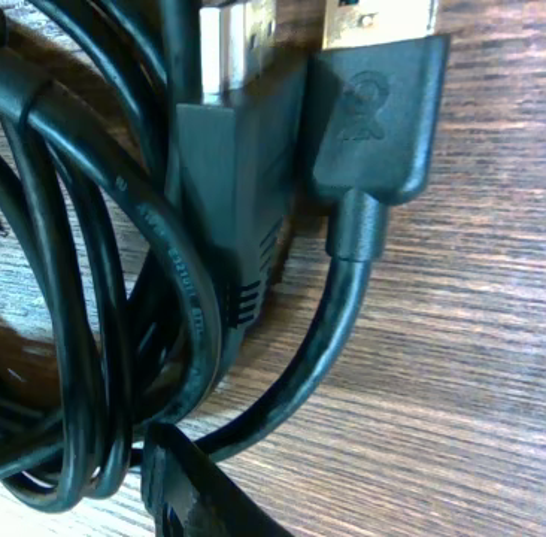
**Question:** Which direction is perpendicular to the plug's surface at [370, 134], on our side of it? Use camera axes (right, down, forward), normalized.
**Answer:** [-0.22, 0.35, -0.91]

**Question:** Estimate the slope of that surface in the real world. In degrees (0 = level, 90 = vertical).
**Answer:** 7 deg

